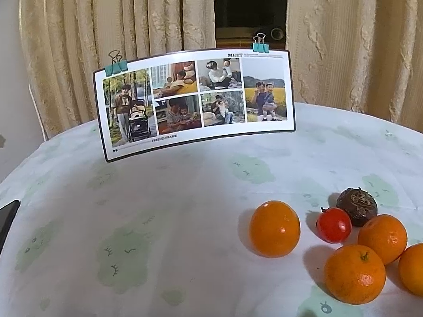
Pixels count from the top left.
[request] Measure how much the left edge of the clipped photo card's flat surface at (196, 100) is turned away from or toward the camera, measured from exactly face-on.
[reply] 7 deg toward the camera
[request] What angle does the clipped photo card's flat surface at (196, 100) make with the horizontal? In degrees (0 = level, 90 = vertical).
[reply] 72 deg
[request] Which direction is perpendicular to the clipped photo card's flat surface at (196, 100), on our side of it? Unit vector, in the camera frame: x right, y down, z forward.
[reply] [0.18, 0.11, -0.98]
